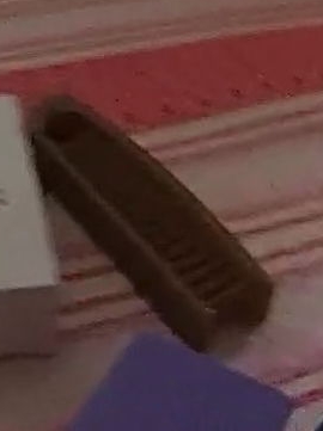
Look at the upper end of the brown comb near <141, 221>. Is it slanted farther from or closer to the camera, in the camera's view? Farther
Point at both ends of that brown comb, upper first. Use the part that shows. <36, 105> and <244, 338>
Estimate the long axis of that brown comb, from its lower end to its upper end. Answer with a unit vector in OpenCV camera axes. [-0.56, -0.60, 0.58]
